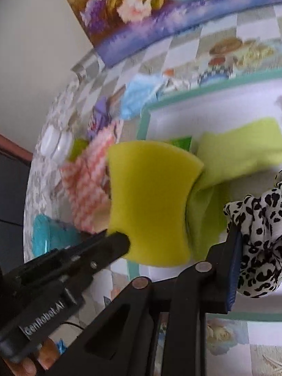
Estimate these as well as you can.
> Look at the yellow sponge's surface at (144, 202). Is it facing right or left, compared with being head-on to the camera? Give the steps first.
Normal (right, down, forward): (-0.30, 0.05, -0.95)
Result: left
